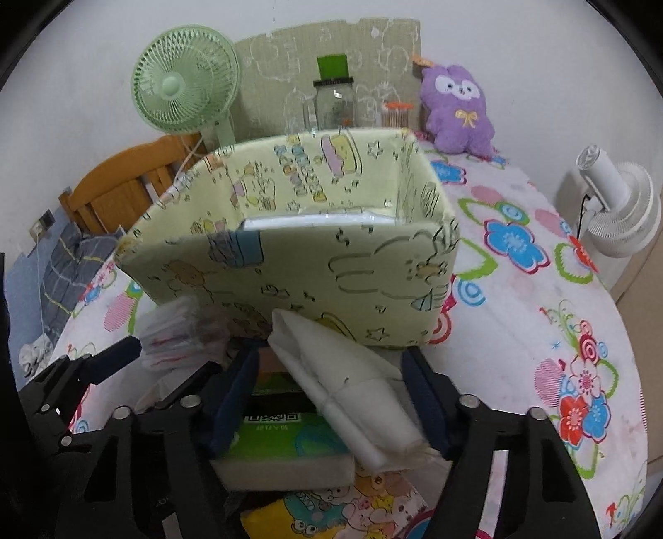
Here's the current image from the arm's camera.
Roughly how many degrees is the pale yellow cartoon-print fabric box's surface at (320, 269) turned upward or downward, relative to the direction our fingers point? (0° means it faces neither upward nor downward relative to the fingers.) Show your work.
Normal (right, down, forward): [-0.10, 0.72, -0.68]
Fingers: [-0.01, -0.20, 0.98]
Result: down by 35 degrees
